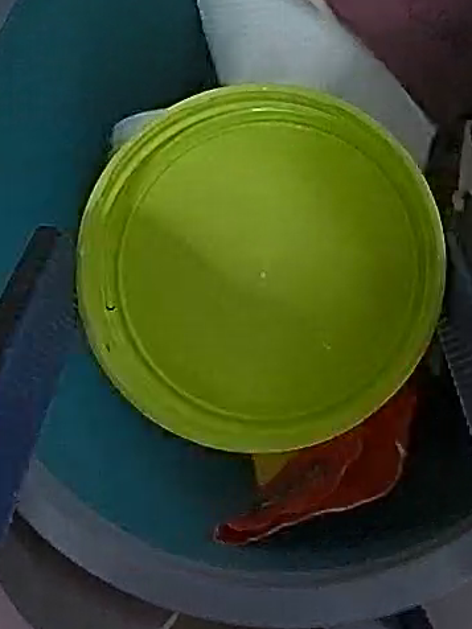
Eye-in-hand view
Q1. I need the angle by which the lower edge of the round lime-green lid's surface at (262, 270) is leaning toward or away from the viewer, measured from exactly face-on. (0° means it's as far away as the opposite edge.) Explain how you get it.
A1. Normal (right, down, forward): x=-0.24, y=0.08, z=-0.97
Result: 2 deg away

